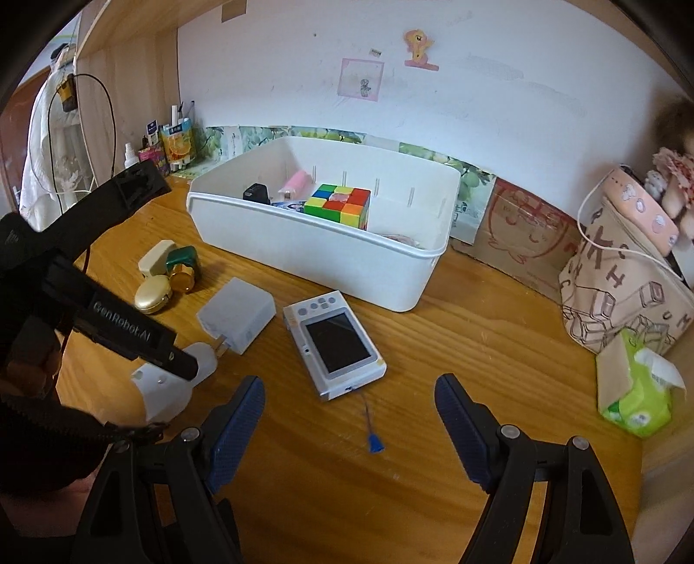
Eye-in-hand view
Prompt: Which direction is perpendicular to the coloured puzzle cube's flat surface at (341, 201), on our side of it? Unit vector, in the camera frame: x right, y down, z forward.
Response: [0.06, -0.69, -0.72]

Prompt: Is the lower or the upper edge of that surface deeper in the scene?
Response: upper

